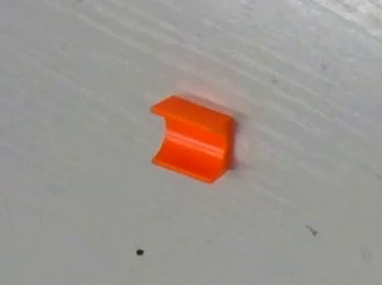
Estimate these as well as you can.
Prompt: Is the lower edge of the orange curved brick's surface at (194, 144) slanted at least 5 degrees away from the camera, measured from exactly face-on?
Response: yes

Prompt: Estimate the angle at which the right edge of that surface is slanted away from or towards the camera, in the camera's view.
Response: 27 degrees towards the camera

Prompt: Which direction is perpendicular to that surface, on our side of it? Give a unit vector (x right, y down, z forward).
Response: [-0.44, 0.25, -0.86]

